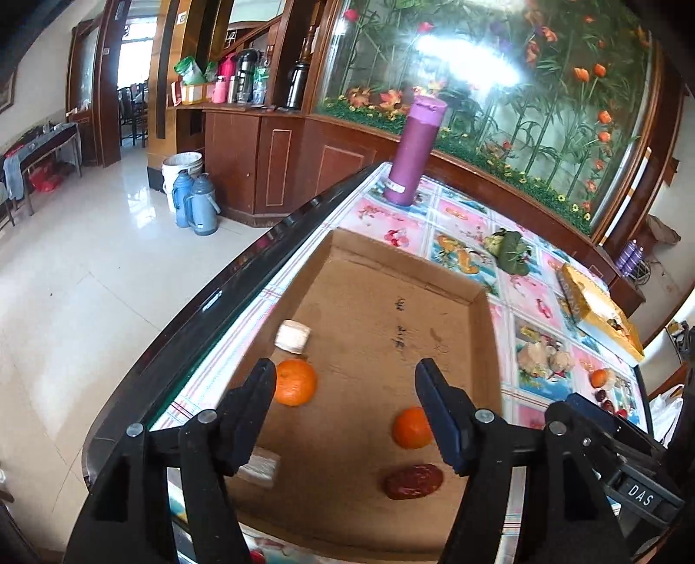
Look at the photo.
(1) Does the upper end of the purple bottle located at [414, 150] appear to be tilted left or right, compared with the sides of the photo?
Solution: right
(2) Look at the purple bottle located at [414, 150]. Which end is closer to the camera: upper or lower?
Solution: the upper end
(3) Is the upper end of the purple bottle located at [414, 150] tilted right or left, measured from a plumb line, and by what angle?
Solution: 0°
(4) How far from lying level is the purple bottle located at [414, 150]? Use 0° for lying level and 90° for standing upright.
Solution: 89°
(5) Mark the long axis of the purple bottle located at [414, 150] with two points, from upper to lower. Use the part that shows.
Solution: [432, 96] and [395, 204]
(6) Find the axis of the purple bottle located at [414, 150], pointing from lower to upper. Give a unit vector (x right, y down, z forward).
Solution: [0.21, -0.71, -0.67]
